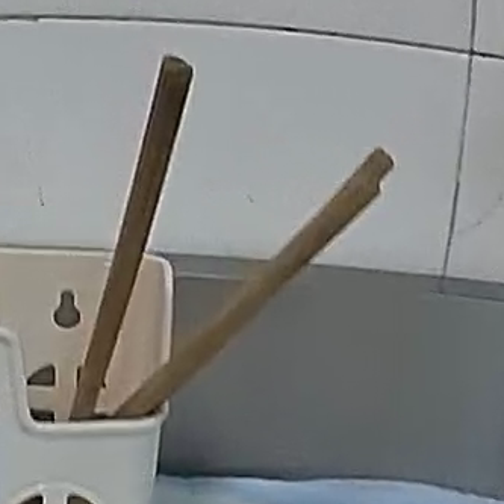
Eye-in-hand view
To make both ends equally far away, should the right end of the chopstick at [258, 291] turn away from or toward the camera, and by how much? turn it 36 degrees away from the camera
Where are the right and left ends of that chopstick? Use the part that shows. [391, 156] and [121, 423]
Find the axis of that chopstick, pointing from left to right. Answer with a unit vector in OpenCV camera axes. [0.59, -0.60, -0.54]
